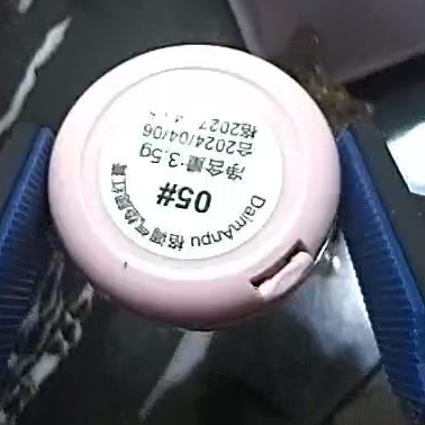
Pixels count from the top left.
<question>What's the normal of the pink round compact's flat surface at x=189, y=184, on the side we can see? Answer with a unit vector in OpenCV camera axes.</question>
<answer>x=-0.05, y=-0.26, z=-0.97</answer>
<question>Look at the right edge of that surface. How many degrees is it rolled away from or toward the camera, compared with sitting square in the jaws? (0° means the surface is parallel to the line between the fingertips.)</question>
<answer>toward the camera by 4°</answer>
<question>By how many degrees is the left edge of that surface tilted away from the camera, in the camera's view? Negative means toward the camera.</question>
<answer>5</answer>
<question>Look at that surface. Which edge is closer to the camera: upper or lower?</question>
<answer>the lower edge</answer>
